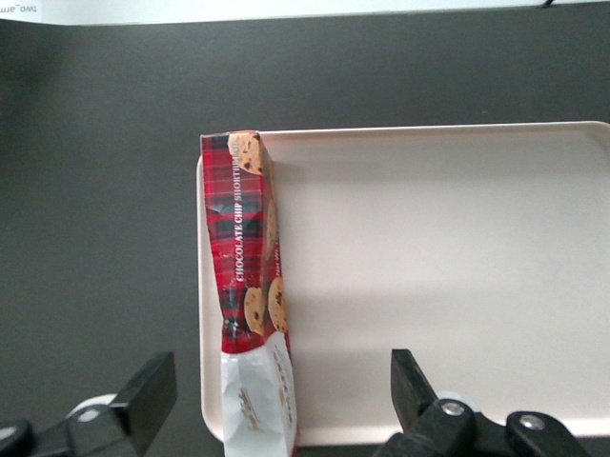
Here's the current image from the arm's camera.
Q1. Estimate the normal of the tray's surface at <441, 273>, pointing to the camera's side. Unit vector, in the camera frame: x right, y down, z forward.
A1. [-0.04, -0.10, -0.99]

